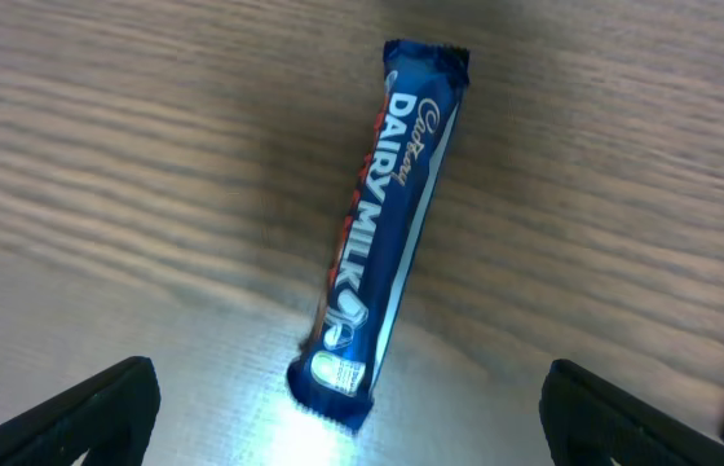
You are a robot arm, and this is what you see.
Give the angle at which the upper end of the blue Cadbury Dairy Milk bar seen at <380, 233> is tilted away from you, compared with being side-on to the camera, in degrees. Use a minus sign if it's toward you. 3
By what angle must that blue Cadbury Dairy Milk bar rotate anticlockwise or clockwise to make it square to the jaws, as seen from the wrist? turn it anticlockwise by 18°
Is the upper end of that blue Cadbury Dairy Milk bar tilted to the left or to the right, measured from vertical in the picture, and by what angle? to the right by 16°
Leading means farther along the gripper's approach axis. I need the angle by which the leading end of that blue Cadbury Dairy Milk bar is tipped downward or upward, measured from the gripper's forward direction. upward by 62°
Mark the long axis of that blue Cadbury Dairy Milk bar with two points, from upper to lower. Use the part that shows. <436, 42> and <325, 420>
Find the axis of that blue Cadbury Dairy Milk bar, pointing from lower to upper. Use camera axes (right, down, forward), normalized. [0.28, -0.96, 0.04]
